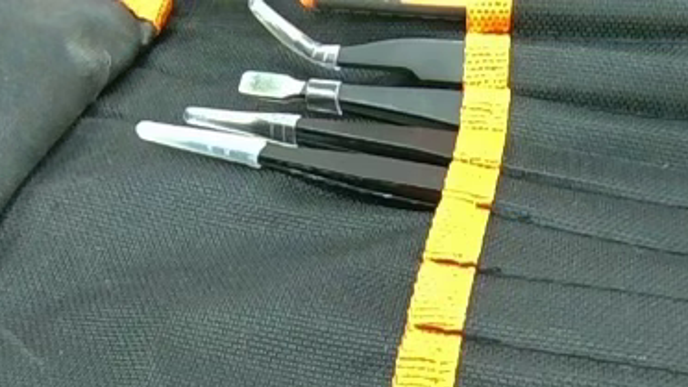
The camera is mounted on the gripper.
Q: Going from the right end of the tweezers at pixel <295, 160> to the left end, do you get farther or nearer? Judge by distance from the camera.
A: farther
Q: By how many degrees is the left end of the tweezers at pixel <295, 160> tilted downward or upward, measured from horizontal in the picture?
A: 12° up
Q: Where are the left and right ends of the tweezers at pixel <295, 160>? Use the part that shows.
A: <137, 127> and <442, 192>
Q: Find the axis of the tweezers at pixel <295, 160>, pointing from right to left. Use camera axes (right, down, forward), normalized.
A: [-0.90, -0.18, 0.39]
